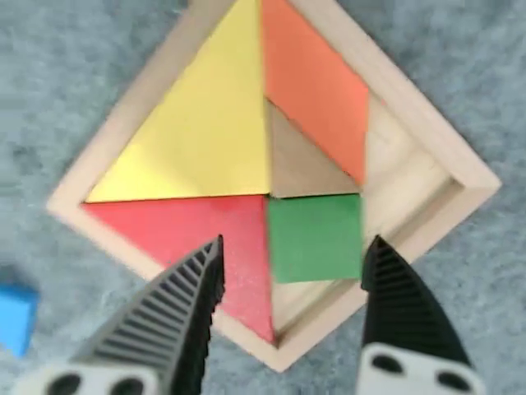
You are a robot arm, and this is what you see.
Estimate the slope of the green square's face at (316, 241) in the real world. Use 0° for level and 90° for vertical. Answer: 3°.
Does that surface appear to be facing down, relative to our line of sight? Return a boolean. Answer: True
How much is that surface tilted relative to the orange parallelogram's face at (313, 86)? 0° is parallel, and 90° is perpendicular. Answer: 3°.
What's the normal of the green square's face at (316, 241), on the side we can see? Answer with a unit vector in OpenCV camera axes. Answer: (-0.05, 0.35, -0.94)
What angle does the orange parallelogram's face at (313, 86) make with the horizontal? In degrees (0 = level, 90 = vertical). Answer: 1°.
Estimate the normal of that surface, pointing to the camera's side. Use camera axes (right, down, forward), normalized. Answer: (-0.01, 0.38, -0.93)
